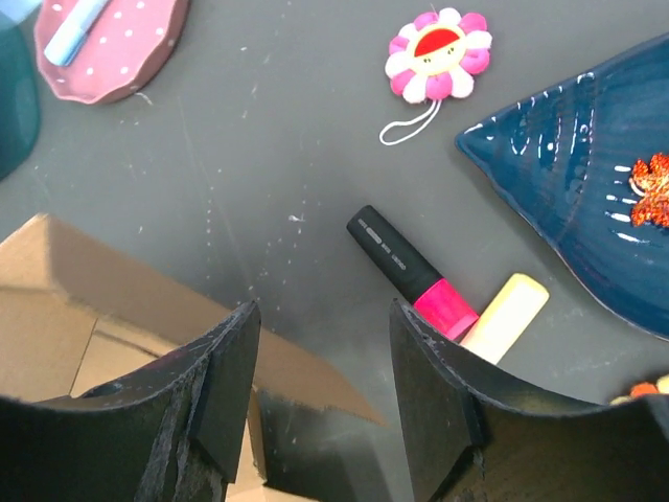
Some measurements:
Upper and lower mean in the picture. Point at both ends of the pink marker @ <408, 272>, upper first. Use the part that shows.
<355, 215> and <465, 332>
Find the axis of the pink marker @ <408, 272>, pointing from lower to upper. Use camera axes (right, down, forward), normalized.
[-0.61, -0.70, 0.37]
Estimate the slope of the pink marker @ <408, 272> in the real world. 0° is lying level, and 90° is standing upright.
1 deg.
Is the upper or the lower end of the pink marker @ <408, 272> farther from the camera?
Upper.
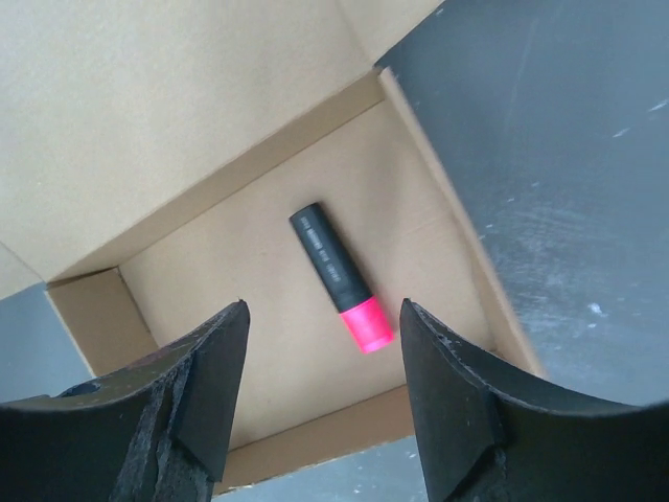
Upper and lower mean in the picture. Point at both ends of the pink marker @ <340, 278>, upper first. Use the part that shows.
<301, 209> and <381, 348>
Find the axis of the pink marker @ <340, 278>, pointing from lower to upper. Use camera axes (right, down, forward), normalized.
[-0.50, -0.87, 0.03]
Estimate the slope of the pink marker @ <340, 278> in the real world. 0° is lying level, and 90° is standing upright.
4 deg.
